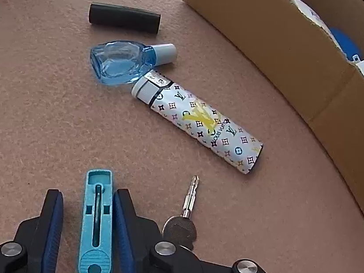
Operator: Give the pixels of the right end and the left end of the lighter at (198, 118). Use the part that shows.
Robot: (256, 161) and (138, 78)
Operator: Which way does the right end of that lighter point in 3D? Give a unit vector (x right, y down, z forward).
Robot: [0.82, 0.57, -0.07]
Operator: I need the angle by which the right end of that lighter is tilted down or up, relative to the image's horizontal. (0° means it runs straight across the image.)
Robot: down by 35 deg
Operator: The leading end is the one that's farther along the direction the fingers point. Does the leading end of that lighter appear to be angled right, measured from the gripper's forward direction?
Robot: no
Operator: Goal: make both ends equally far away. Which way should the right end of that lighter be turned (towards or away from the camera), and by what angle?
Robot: turn it away from the camera by 3 deg
